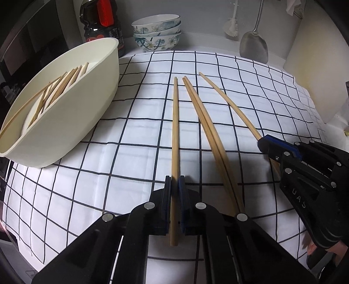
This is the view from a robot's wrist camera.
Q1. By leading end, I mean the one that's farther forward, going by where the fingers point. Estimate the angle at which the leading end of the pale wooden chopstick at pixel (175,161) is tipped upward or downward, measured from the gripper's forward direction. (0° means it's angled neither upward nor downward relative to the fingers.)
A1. 45 degrees upward

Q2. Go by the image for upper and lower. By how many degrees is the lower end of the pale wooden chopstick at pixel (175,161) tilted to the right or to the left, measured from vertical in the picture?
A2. 1 degree to the left

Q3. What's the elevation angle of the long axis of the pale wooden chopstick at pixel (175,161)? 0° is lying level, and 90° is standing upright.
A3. 0 degrees

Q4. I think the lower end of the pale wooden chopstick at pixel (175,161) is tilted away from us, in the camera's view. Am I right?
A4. no

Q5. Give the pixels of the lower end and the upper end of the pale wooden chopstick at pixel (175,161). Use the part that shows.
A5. (174,246) and (176,77)

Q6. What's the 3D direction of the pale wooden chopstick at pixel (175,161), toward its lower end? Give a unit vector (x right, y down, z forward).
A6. [-0.01, 0.86, -0.52]

